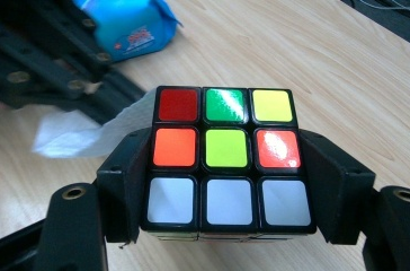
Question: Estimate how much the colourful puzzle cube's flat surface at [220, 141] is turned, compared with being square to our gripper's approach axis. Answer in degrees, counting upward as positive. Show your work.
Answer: Normal (right, down, forward): [0.06, -0.46, -0.89]
Fingers: [-0.03, -0.31, 0.95]
Result: 45

